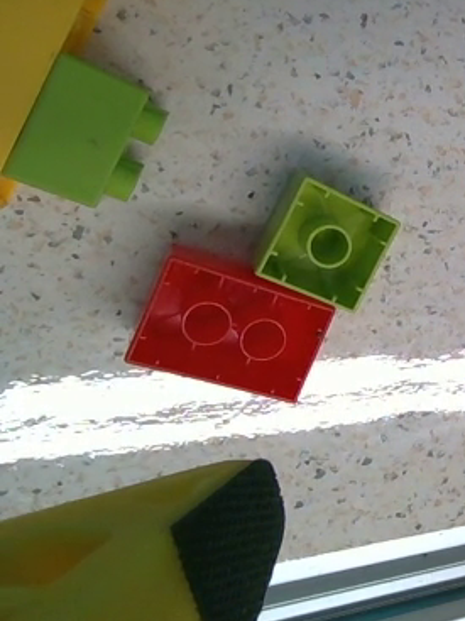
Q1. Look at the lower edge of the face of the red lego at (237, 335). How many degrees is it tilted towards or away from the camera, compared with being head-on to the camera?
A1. away by 15°

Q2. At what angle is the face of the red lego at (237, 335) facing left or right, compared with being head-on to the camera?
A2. right by 1°

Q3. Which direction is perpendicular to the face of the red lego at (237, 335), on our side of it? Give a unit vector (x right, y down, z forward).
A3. [0.00, 0.23, -0.97]

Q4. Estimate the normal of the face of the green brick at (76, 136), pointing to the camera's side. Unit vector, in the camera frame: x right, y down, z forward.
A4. [0.05, 0.28, -0.96]

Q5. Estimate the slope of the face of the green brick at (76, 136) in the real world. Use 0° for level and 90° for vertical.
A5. 0°

